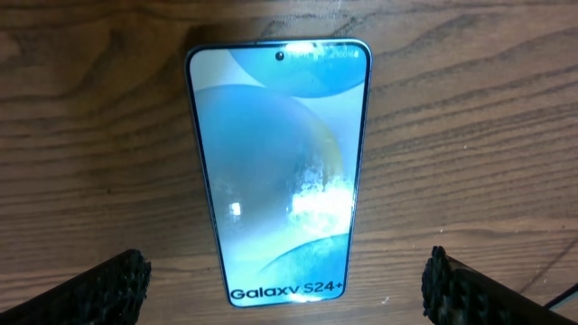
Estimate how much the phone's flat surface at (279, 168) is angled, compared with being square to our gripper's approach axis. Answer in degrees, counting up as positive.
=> -3
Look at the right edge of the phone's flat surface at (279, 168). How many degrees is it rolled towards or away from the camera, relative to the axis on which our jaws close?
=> 6° away
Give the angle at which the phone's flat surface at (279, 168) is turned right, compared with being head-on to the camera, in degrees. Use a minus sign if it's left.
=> 4
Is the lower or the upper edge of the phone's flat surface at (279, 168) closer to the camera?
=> upper
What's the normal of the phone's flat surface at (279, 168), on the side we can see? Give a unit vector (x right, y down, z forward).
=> (0.09, 0.48, -0.87)
